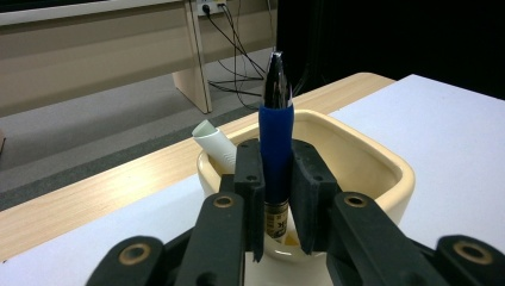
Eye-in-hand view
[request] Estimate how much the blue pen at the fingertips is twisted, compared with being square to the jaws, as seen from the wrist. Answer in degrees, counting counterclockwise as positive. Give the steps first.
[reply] Ends: lower (277, 240); upper (275, 51)
Axis, upper to lower (right, down, forward): (0.04, 0.95, 0.32)
Fingers: (0.00, -0.30, 0.95)
Result: 2
